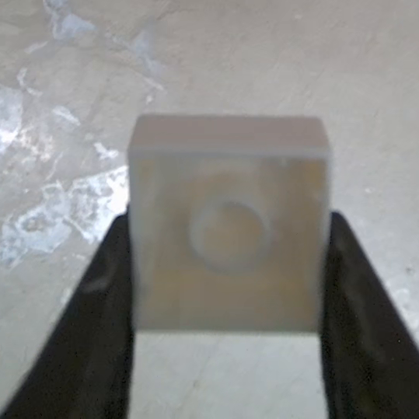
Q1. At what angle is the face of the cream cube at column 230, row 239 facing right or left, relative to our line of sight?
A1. 3 deg right

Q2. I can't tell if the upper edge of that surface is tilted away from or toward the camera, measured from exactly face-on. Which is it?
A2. Toward the camera

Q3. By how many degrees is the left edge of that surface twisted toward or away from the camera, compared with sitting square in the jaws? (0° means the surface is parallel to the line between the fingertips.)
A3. 1 deg toward the camera

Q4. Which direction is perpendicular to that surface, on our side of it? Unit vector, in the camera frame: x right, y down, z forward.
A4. [0.01, 0.58, -0.81]

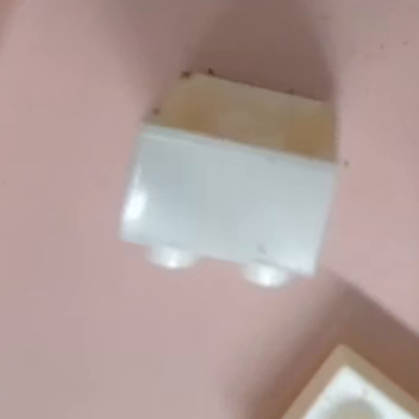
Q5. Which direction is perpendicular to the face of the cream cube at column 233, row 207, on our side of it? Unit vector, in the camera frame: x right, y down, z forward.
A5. [-0.09, 0.31, -0.95]

